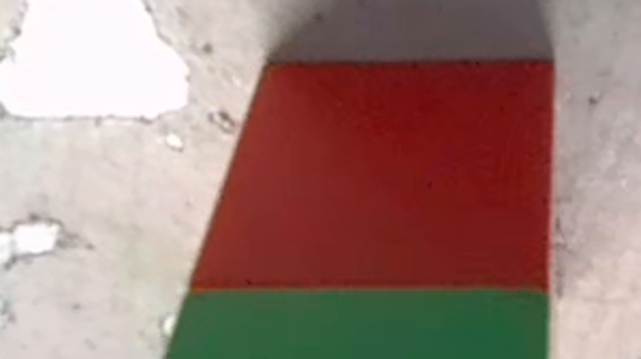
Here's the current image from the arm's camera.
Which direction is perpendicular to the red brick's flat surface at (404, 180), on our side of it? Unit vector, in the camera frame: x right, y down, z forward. (-0.06, -0.85, -0.52)
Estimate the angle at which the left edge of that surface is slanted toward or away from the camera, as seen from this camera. 3° away from the camera.
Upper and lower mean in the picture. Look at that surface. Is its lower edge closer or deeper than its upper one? Closer.
